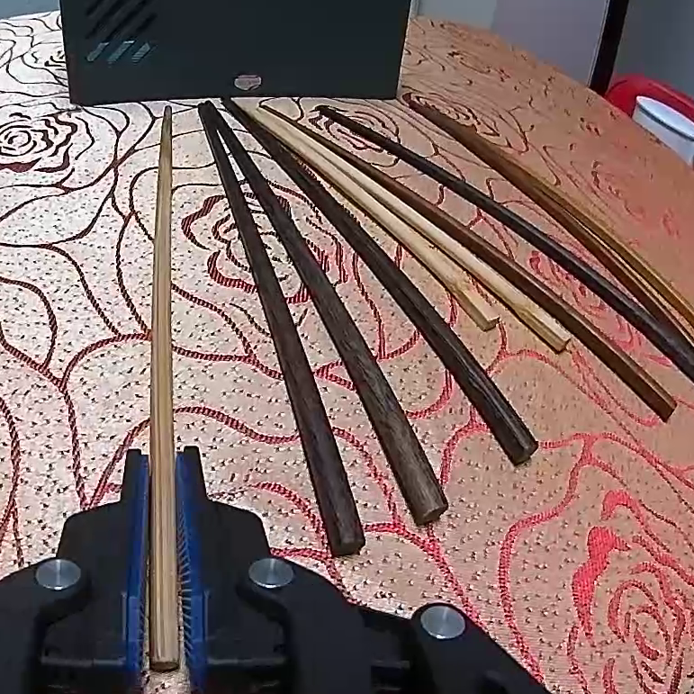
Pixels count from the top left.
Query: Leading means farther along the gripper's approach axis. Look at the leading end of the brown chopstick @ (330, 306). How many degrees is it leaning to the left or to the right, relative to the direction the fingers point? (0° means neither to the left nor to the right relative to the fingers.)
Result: left by 9 degrees
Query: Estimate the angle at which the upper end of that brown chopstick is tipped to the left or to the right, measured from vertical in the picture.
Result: left by 29 degrees
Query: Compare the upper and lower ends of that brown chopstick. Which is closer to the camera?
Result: lower
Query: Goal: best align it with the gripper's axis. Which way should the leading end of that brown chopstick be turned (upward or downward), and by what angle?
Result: turn it down by 29 degrees
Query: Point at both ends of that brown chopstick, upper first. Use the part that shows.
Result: (206, 101) and (434, 520)
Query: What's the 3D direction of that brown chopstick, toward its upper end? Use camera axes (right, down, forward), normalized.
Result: [-0.38, -0.71, 0.60]
